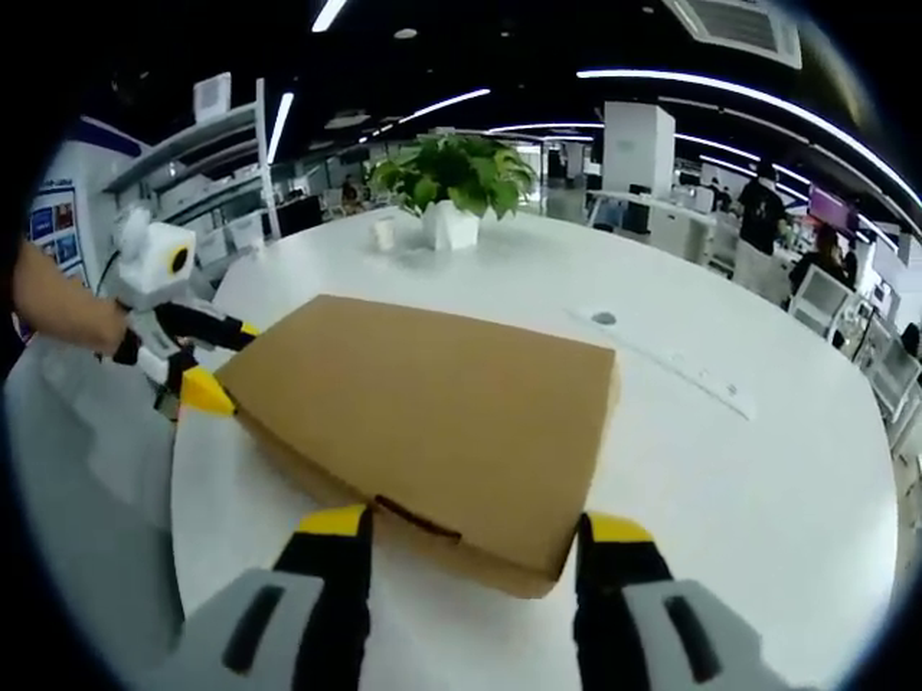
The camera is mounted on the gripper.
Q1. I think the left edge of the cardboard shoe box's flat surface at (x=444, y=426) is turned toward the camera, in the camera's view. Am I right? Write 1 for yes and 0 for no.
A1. 0

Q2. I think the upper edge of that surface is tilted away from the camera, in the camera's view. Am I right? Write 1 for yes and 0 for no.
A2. 1

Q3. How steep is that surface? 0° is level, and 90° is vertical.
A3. 1°.

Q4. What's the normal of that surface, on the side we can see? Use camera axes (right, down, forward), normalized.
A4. [-0.07, -0.83, -0.56]

